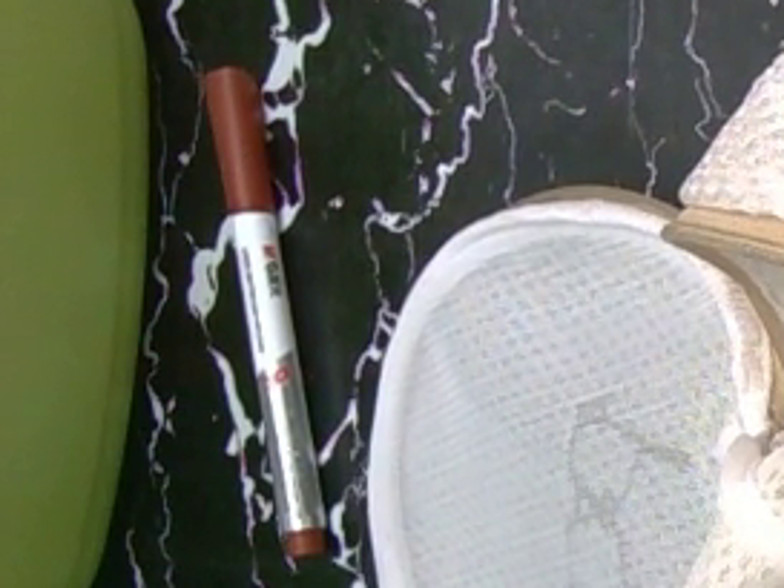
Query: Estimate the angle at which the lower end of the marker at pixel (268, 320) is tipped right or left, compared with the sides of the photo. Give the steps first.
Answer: Ends: lower (307, 559); upper (228, 69)
Result: right by 9 degrees
